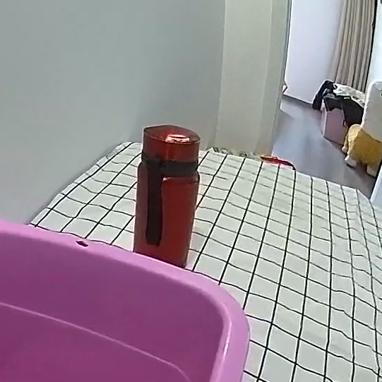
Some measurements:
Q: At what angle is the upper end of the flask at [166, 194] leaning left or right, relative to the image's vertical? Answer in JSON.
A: {"direction": "right", "degrees": 5}
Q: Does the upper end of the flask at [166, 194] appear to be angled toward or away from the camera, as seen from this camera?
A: toward
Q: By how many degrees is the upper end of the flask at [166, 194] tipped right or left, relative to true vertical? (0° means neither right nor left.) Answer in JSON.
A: {"direction": "left", "degrees": 2}
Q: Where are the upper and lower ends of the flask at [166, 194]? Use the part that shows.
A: [171, 125] and [159, 263]
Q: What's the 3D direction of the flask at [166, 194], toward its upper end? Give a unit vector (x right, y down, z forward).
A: (0.14, -0.92, -0.38)
